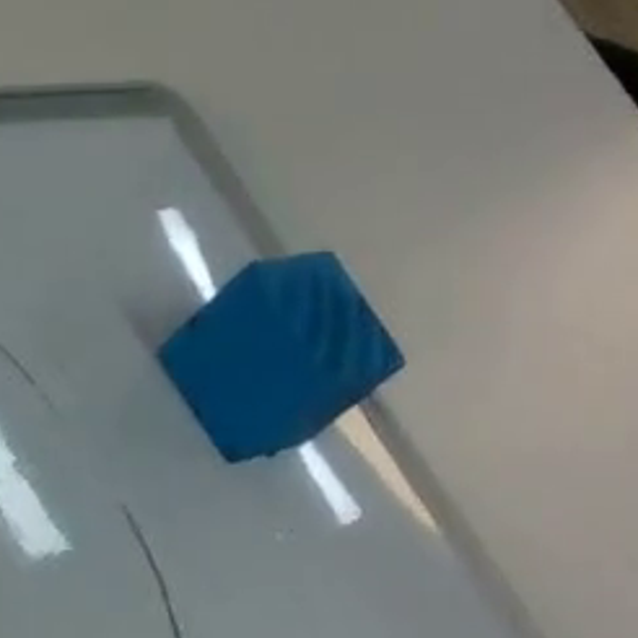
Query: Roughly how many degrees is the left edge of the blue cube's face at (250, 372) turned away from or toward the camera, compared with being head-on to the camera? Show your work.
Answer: Normal (right, down, forward): [-0.49, 0.16, -0.85]
Result: 32° away
